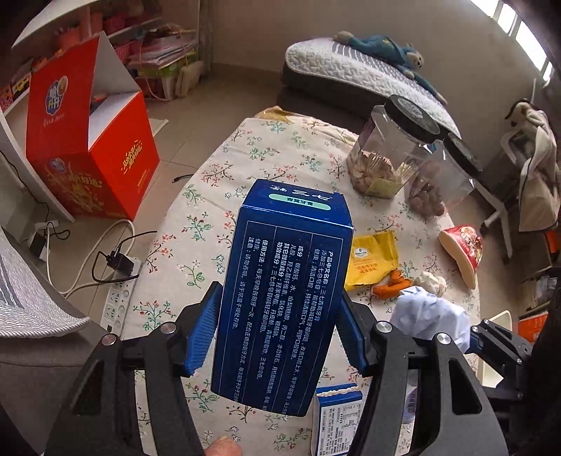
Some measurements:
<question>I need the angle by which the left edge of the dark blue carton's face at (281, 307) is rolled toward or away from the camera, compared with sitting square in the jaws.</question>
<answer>Away by 3 deg</answer>
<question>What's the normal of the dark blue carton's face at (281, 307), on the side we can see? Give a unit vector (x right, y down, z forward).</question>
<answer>(-0.02, -0.11, -0.99)</answer>
